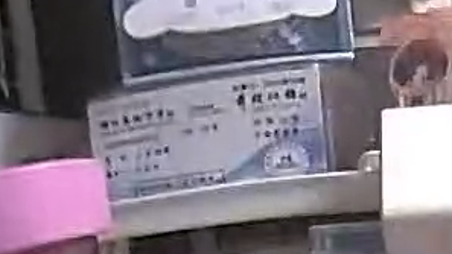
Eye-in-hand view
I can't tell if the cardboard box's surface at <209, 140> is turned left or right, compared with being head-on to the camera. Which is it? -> left
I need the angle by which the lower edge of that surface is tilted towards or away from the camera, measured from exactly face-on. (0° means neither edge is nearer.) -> 6 degrees towards
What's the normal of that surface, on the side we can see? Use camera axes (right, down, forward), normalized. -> (-0.31, -0.12, -0.94)
